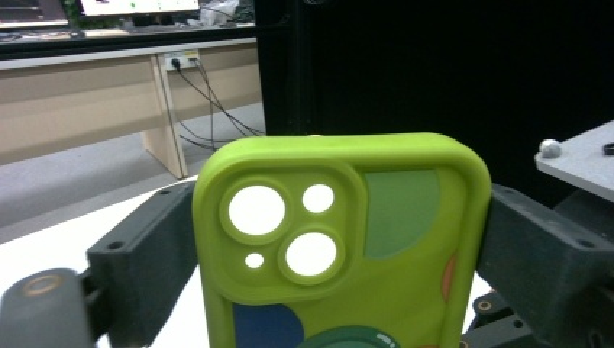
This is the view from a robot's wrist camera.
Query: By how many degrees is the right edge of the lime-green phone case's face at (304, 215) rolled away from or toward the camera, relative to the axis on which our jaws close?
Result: away by 6°
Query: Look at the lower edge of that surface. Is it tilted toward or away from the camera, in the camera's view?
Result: away
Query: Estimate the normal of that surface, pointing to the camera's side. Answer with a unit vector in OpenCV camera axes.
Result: x=0.11, y=0.28, z=-0.95
